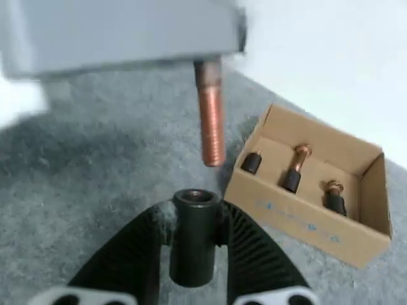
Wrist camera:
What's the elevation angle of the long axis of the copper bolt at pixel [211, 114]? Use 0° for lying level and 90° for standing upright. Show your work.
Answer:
Ends: upper [208, 59]; lower [214, 166]
Axis, lower to upper (right, down, forward): [-0.06, -0.96, -0.27]
Up: [0.20, -0.74, -0.65]
Result: 61°
